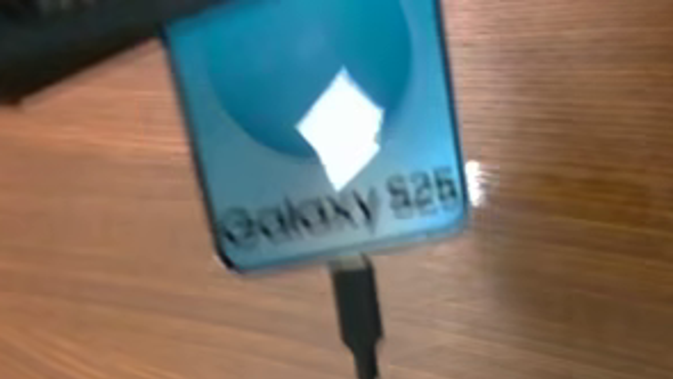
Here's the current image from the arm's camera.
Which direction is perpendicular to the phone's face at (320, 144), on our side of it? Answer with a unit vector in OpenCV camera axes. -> [0.09, 0.10, -0.99]
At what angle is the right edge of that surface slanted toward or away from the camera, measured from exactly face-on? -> 4° away from the camera
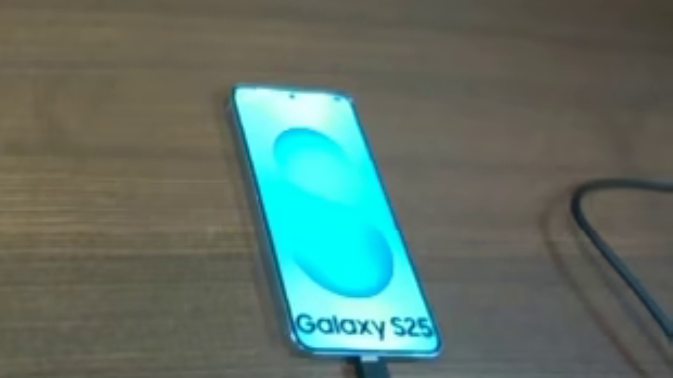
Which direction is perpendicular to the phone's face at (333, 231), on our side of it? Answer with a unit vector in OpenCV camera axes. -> [0.49, -0.52, -0.70]
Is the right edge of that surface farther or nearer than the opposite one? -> farther
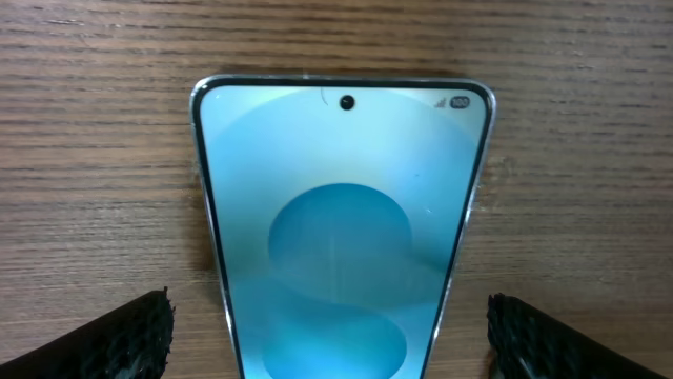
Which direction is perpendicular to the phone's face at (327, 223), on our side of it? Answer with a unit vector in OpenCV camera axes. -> [0.07, 0.47, -0.88]
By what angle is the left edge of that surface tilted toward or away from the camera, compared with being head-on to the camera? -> 4° toward the camera
